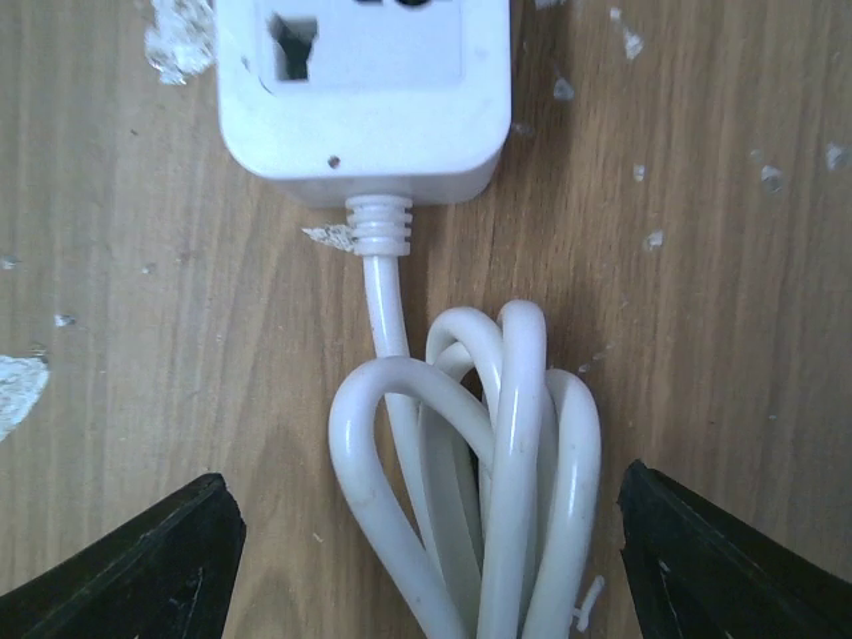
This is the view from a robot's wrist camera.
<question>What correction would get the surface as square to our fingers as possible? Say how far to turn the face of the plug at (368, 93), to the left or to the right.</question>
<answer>Turn it right by 1°.</answer>
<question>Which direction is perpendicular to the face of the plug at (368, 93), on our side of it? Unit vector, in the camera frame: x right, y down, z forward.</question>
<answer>[-0.02, 0.06, -1.00]</answer>
